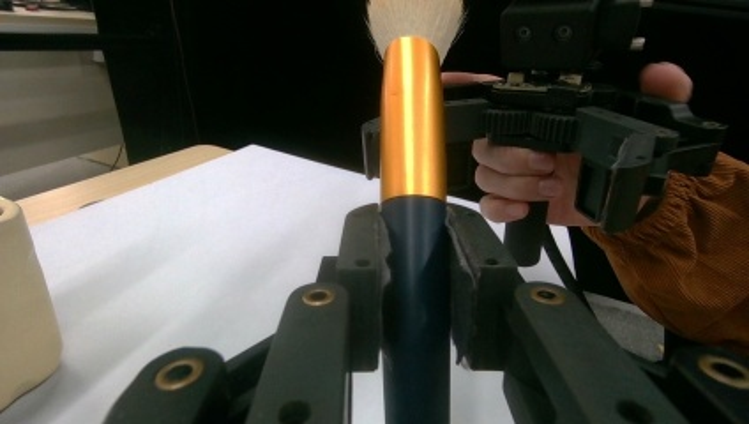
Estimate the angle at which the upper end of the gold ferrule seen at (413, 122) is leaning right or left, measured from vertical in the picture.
left by 3 degrees

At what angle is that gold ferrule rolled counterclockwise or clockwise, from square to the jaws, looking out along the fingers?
counterclockwise by 2 degrees

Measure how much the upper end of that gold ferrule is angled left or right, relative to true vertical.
left by 16 degrees

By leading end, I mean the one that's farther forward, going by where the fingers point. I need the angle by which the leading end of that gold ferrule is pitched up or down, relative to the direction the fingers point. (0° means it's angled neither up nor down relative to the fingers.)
up by 61 degrees

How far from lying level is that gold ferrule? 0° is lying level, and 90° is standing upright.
50 degrees

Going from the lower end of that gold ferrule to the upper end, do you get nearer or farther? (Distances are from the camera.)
farther

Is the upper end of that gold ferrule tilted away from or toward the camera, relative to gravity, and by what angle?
away from the camera by 38 degrees

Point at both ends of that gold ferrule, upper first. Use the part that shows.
(408, 37) and (418, 200)

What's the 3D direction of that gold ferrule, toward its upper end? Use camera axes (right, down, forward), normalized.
(-0.03, -0.98, 0.21)

